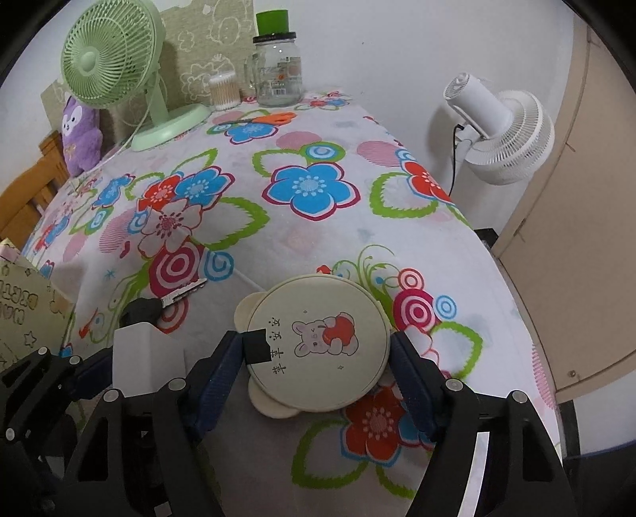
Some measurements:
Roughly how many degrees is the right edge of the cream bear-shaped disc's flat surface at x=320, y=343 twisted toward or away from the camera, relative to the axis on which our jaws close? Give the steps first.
Normal (right, down, forward): (-0.04, -0.60, -0.80)
Line between the fingertips: (1.00, 0.00, 0.01)
Result: 3° toward the camera.
